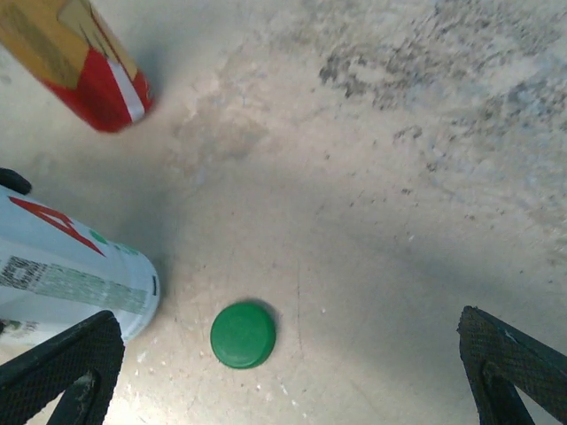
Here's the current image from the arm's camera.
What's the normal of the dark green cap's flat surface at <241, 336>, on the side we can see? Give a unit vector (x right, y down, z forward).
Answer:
x=-0.09, y=-0.49, z=-0.87
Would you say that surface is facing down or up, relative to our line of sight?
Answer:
Up
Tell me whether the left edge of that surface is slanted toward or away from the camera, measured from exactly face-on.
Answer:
Away
